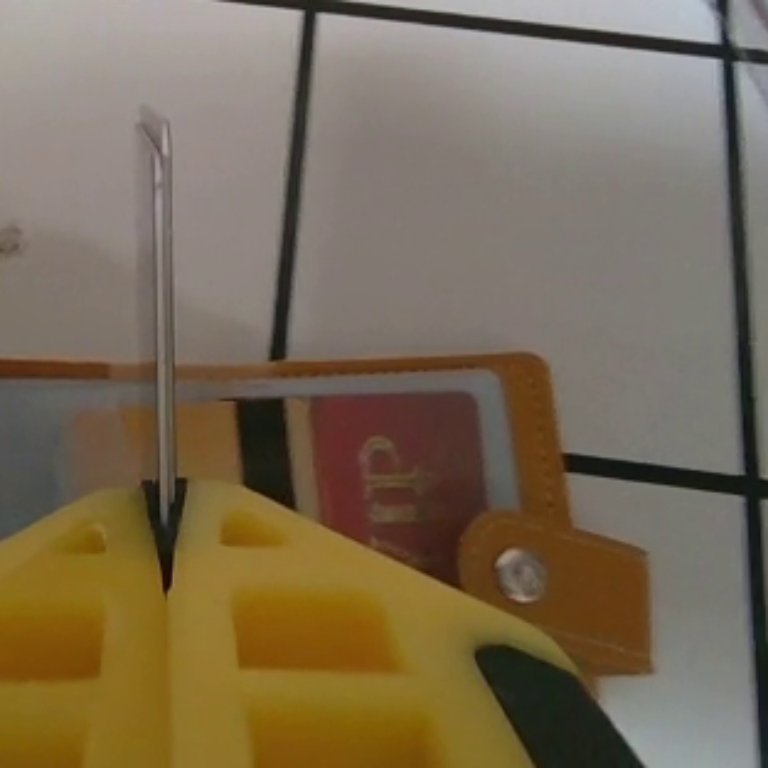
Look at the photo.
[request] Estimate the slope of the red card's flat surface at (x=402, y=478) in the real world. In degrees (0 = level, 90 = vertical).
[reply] 6 degrees
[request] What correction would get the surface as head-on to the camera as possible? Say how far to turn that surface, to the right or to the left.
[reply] Turn it 17 degrees left
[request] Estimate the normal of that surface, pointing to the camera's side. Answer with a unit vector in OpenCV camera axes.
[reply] (0.28, -0.19, -0.94)
